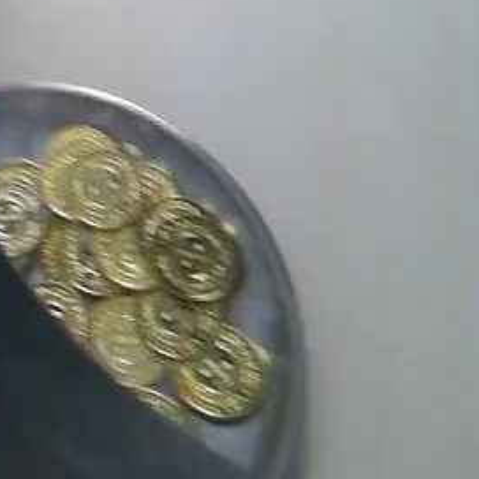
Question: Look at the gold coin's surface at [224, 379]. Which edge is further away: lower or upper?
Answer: upper

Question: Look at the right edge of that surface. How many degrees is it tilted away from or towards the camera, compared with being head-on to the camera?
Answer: towards by 1 degree

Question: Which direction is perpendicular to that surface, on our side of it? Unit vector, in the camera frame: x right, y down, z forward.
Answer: x=-0.01, y=-0.28, z=-0.96

